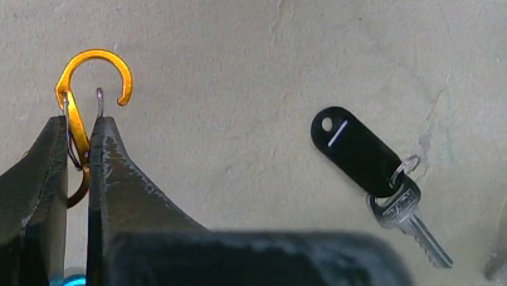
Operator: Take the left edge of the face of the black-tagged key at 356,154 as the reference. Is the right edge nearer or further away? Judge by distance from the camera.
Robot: further away
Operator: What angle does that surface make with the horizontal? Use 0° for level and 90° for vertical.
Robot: 5 degrees
